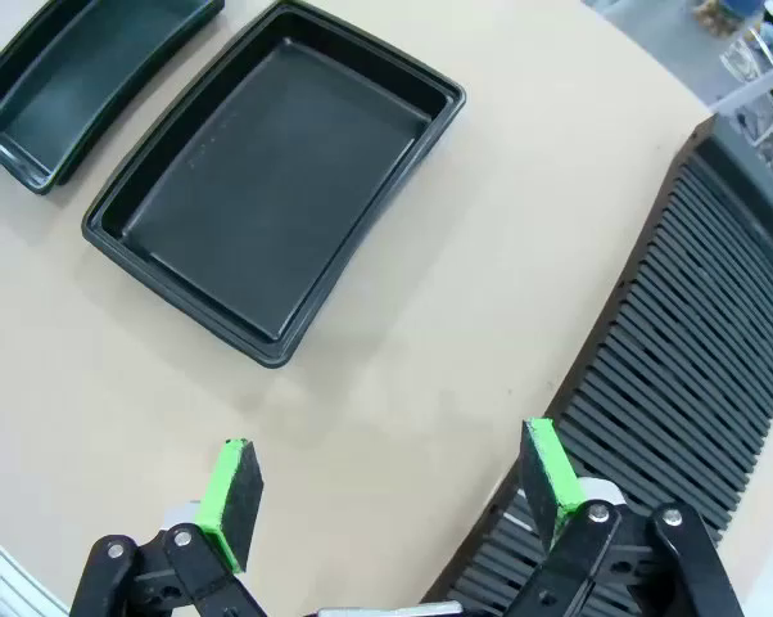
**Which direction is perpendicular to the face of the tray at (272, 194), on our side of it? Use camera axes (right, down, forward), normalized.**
[0.13, -0.14, -0.98]

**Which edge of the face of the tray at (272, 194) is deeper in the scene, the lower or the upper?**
the upper edge

